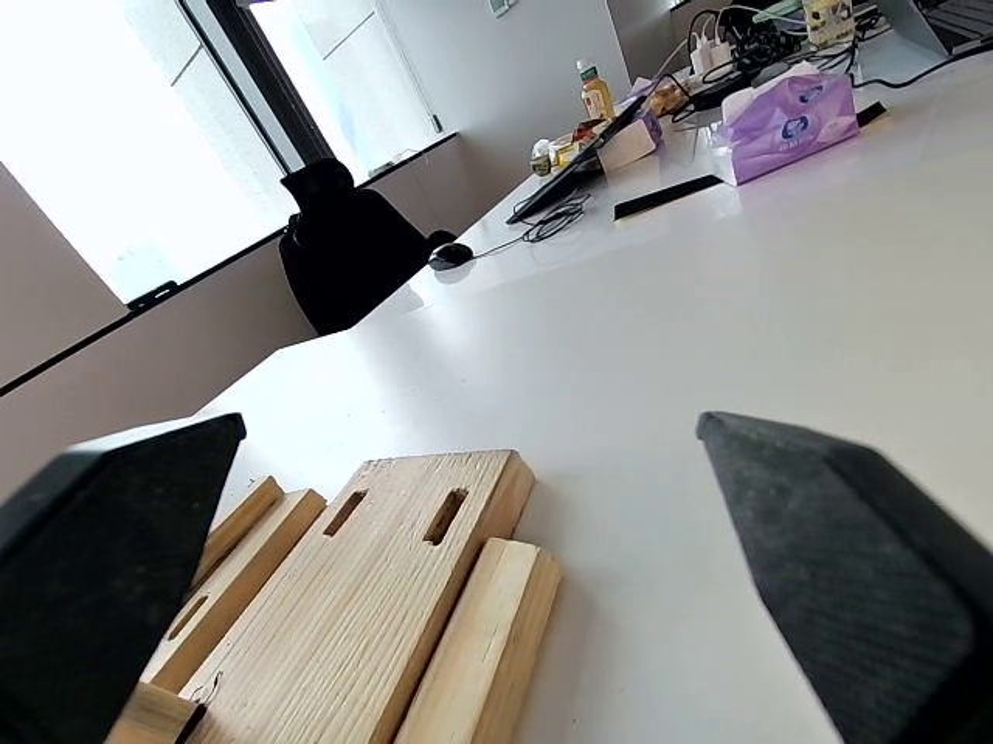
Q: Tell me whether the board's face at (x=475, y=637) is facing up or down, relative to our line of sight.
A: up
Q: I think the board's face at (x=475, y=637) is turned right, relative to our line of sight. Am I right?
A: no
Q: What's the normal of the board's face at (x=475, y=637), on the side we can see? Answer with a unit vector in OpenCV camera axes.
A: (-0.42, -0.80, -0.43)
